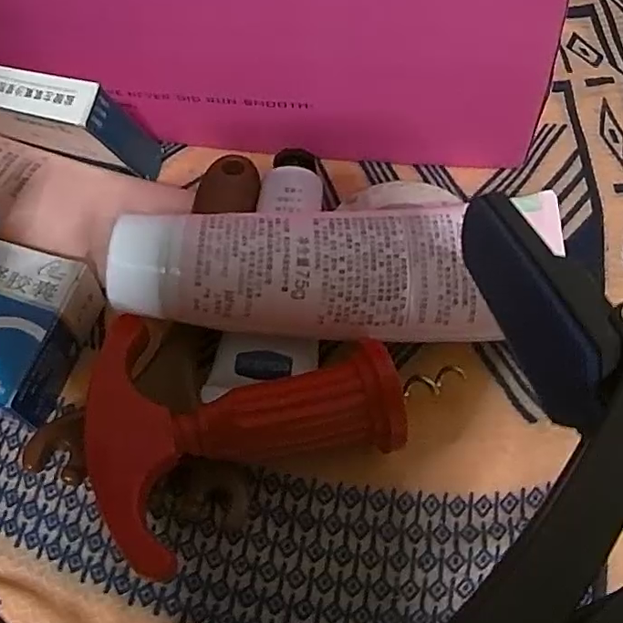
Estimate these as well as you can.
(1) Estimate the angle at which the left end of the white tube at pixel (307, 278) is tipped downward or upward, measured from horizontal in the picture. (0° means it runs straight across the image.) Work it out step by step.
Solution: Ends: left (108, 254); right (506, 282)
Result: Upward by 4 degrees.
